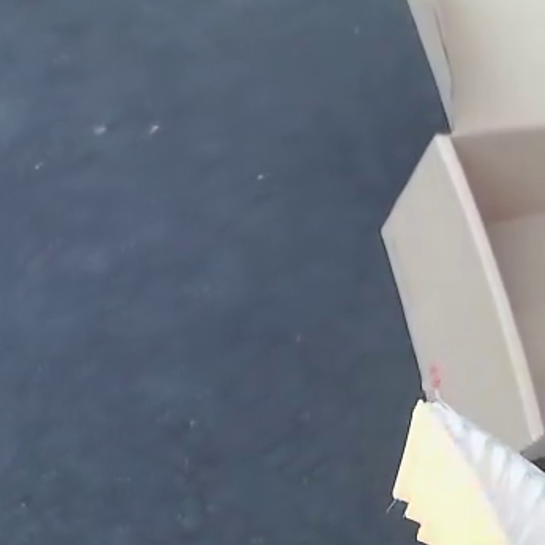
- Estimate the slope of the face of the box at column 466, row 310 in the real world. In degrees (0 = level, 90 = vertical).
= 89 degrees
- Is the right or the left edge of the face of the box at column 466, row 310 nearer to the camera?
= the right edge
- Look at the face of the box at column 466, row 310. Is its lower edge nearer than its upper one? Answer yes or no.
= no
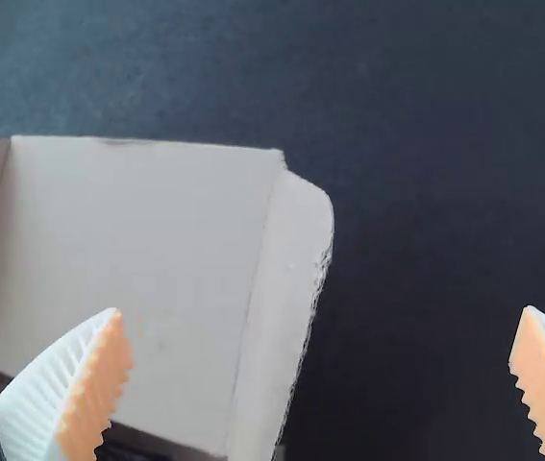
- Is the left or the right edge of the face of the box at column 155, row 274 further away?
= the left edge
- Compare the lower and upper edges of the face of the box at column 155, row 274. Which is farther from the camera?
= the upper edge
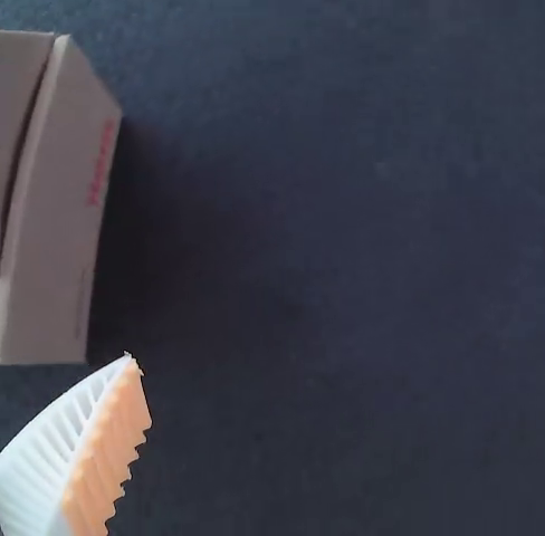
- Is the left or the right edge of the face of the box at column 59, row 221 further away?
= the right edge
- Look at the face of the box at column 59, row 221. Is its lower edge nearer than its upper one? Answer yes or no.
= no
